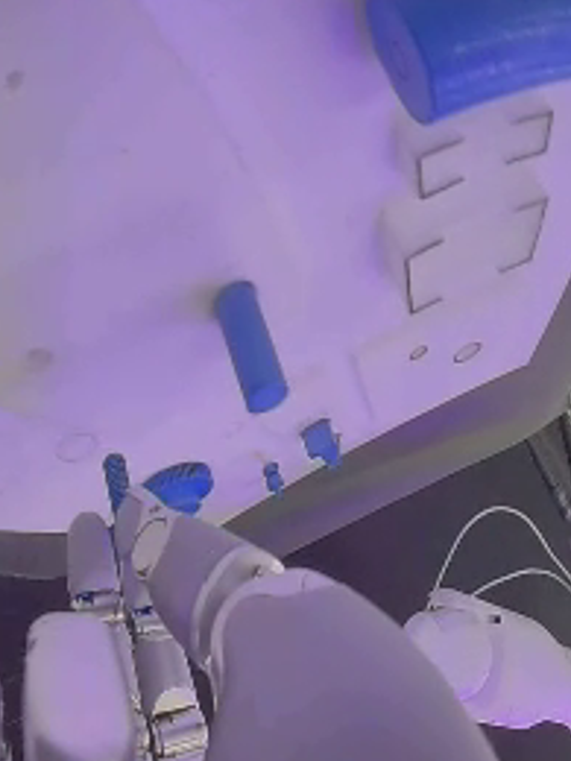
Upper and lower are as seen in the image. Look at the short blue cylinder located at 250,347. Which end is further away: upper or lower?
Upper.
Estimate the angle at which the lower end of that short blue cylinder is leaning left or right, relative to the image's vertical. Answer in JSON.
{"direction": "right", "degrees": 18}
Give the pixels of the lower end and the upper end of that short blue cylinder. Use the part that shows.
270,409 and 229,284
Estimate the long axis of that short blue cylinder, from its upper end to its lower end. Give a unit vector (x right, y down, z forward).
[0.32, 0.79, -0.53]
